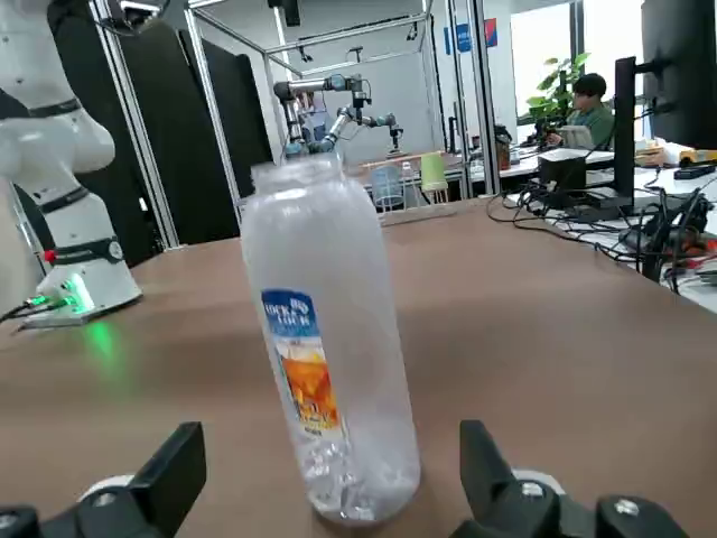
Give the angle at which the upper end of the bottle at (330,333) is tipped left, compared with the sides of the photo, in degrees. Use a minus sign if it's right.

14

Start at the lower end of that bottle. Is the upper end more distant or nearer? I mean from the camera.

Nearer.

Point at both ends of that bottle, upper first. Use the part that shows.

(287,160) and (377,522)

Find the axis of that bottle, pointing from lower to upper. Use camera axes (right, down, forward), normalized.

(-0.21, -0.94, -0.26)

